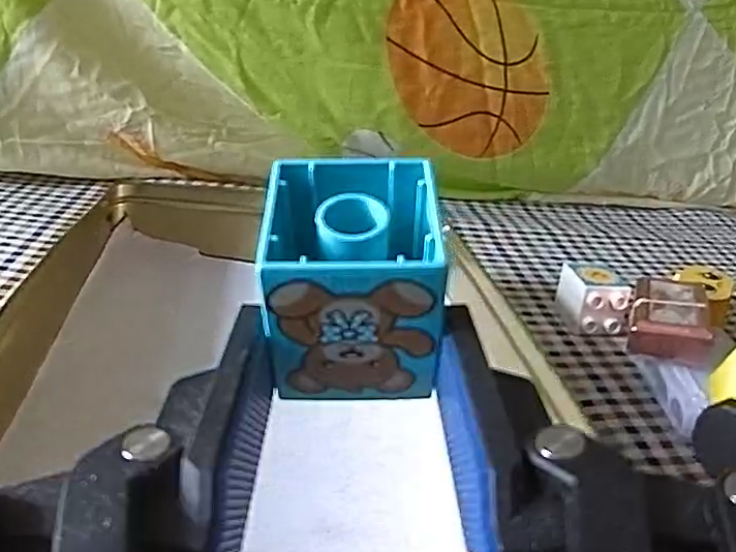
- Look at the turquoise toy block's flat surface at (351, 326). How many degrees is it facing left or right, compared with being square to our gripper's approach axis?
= Left by 1 deg.
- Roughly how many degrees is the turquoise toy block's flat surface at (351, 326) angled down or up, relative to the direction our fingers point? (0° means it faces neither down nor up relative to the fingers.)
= Down by 15 deg.
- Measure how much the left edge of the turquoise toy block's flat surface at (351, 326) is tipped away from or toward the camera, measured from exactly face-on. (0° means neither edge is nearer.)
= 0 deg.
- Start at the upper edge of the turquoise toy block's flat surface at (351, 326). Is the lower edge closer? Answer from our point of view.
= No.
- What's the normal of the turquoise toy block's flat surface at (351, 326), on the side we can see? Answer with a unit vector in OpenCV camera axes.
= [0.02, 0.65, -0.76]
